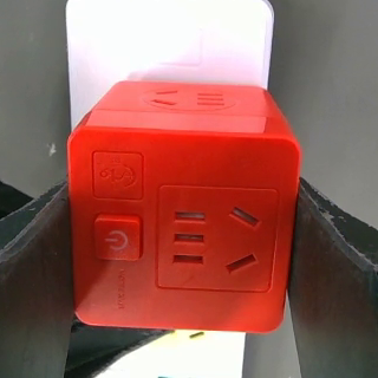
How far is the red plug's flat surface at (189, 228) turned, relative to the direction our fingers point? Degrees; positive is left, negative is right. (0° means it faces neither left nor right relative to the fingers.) 1
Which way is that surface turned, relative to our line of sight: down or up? down
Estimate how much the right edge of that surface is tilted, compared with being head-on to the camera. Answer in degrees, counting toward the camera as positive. 1
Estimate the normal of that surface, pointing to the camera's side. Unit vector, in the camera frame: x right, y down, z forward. (-0.02, 0.40, -0.92)
